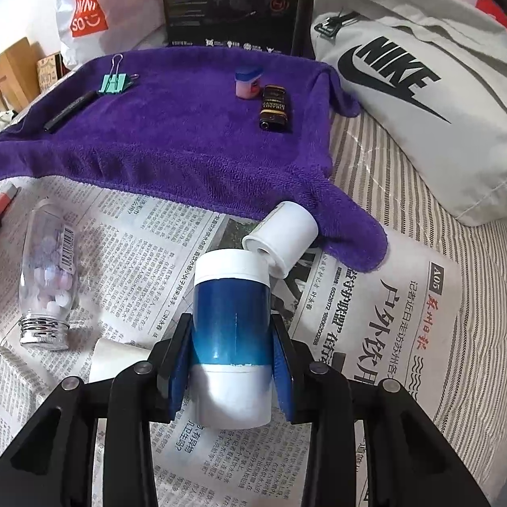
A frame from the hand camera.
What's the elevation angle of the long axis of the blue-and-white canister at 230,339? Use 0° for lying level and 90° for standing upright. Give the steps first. Ends: lower 229,429; upper 232,249
Axis, upper to lower (right, down, forward): (0.02, 0.93, -0.36)
Up: (0.05, -0.41, -0.91)
Result: 3°
